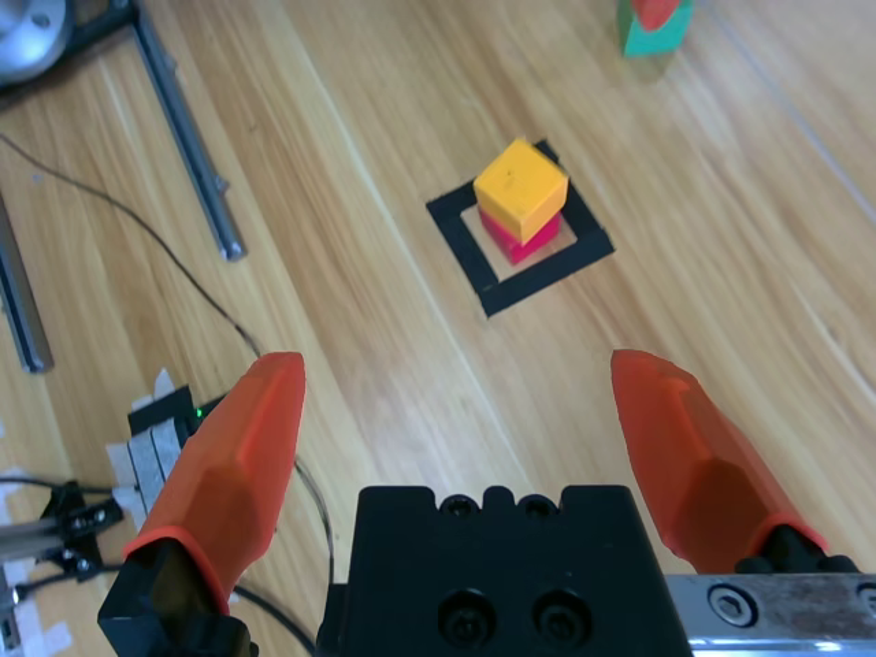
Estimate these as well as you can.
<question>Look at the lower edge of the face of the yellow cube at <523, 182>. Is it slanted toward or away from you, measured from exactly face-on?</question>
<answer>Toward.</answer>
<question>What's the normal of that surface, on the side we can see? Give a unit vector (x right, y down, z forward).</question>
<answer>[-0.15, -0.23, -0.96]</answer>
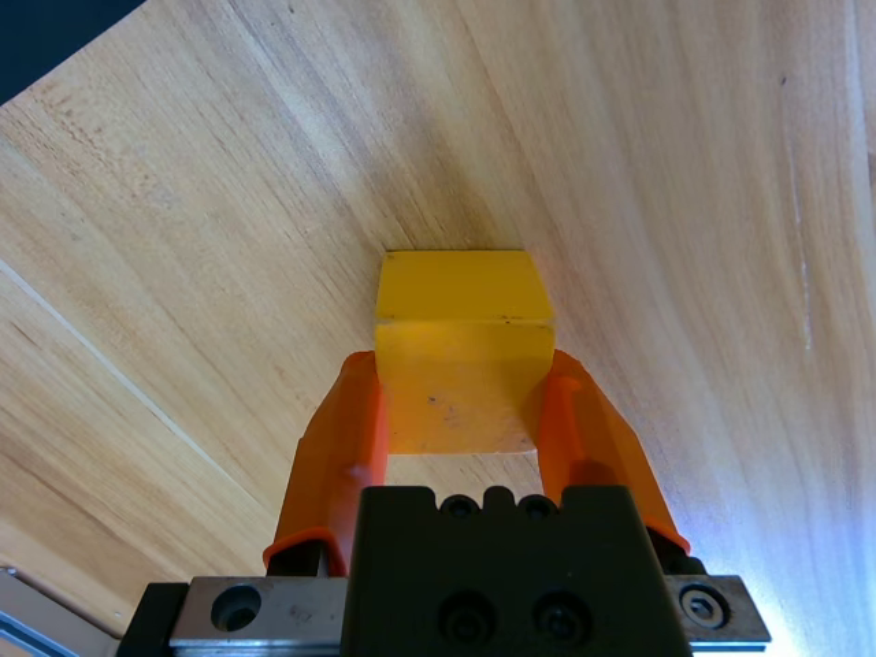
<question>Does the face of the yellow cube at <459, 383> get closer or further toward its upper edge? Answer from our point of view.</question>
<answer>Closer.</answer>
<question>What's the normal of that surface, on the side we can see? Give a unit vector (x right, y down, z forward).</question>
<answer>[-0.02, 0.58, -0.81]</answer>
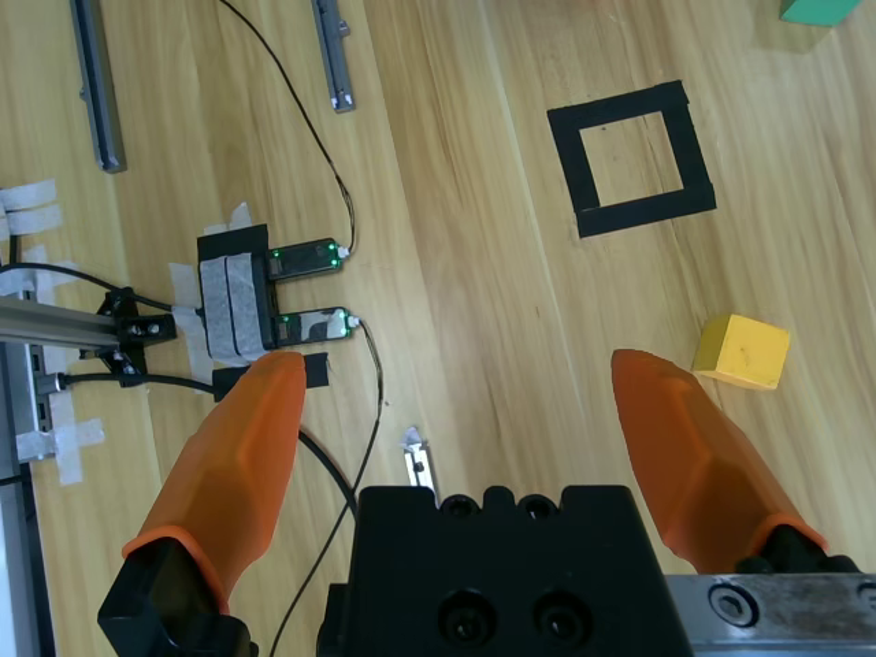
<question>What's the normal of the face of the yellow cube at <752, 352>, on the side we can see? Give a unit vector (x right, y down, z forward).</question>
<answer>[0.00, -0.11, -0.99]</answer>
